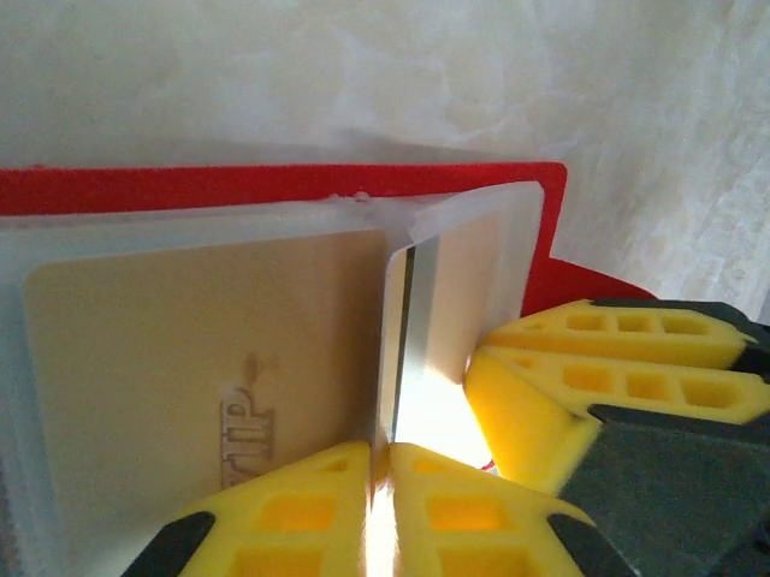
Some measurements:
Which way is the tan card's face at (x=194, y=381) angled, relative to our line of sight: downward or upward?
Down
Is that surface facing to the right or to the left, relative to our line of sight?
Right
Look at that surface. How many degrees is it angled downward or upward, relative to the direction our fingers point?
5° up
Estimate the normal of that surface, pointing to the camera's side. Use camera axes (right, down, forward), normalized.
(0.65, 0.28, -0.71)
